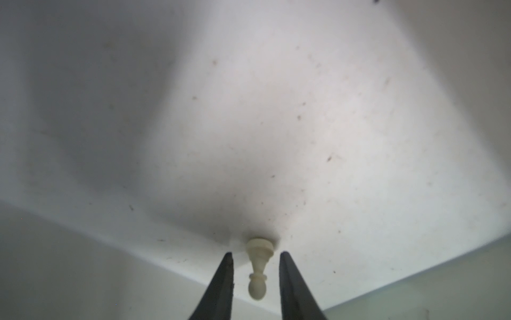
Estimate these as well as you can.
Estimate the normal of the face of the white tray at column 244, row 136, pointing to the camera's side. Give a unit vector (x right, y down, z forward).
(-0.05, 0.55, -0.83)
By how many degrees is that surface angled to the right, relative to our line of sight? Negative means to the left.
-7
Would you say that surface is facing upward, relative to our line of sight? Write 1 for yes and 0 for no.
0
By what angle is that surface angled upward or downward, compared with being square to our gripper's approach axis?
7° downward
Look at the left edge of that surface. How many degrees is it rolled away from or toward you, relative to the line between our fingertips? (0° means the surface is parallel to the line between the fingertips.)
4° away from me
